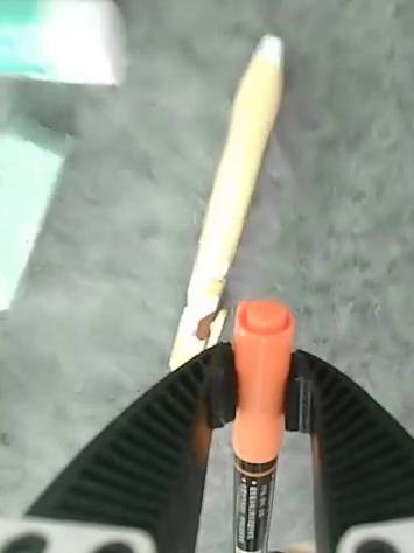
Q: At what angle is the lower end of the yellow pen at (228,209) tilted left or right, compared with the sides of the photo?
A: 15 degrees left
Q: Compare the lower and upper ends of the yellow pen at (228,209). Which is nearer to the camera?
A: upper
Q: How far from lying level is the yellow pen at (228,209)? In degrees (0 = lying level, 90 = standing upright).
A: 1 degree
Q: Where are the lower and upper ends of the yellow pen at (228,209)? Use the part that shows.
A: (183,371) and (275,36)
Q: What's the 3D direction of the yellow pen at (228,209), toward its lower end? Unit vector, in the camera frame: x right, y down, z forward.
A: (-0.22, 0.81, 0.55)
